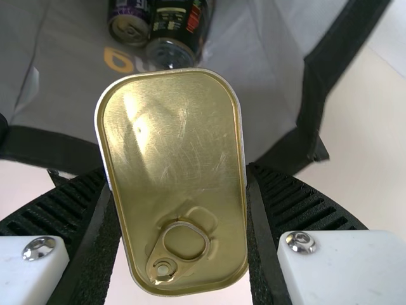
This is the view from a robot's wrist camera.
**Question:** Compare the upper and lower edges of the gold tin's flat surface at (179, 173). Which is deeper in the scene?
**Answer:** The lower edge

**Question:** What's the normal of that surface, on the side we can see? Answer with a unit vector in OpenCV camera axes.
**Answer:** [0.08, 0.13, -0.99]

